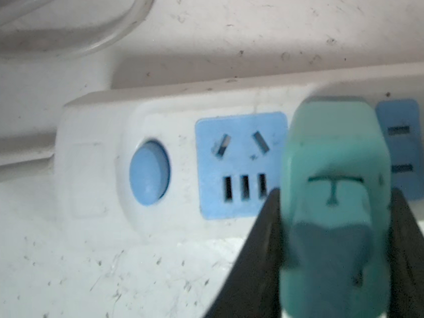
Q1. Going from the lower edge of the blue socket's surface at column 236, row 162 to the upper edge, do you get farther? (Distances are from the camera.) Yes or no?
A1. no

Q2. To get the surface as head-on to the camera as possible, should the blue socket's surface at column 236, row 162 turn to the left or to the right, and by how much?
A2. turn it 16 degrees right

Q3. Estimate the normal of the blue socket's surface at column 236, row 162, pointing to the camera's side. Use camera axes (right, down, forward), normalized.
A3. [-0.32, 0.32, -0.89]

